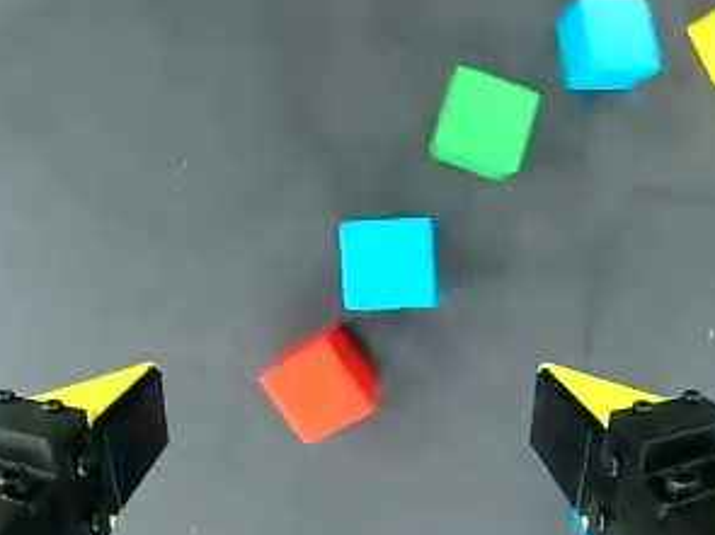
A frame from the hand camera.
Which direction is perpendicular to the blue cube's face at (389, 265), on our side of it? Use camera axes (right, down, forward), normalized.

[-0.09, 0.08, -0.99]

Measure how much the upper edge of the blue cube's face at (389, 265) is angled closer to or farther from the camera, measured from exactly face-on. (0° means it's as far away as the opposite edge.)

Closer to the camera by 4°

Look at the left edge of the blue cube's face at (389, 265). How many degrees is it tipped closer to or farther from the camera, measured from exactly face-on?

Farther from the camera by 2°

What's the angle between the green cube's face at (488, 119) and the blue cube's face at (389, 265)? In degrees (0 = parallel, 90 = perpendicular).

2°

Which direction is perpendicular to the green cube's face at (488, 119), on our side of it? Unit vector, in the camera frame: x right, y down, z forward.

[-0.09, 0.11, -0.99]

